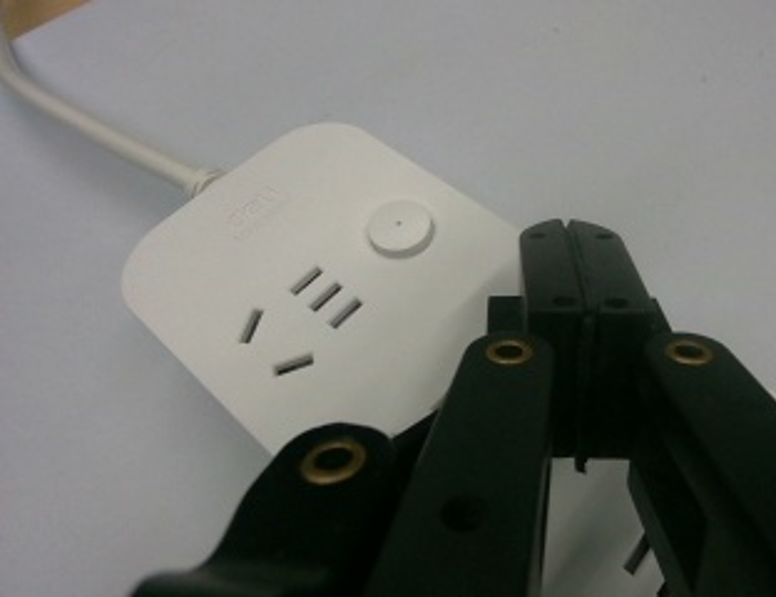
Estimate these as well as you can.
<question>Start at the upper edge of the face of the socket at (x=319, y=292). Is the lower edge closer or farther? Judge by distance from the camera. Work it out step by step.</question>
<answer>Normal (right, down, forward): [-0.22, -0.50, -0.84]
Result: Closer</answer>
